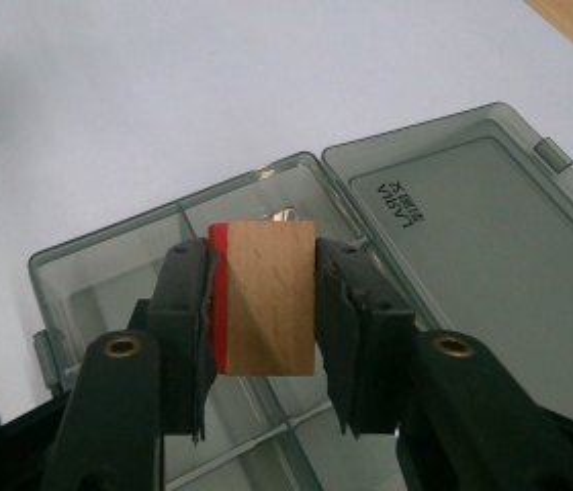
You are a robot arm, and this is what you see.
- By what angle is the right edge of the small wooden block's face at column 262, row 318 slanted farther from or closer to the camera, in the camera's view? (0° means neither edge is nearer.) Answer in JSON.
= {"direction": "farther", "degrees": 4}
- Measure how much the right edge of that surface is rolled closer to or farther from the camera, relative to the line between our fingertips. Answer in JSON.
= {"direction": "closer", "degrees": 2}
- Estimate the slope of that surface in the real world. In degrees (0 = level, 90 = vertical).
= 39°
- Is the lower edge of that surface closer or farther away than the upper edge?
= farther away
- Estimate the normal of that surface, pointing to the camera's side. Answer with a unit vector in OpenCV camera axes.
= (0.11, 0.22, -0.97)
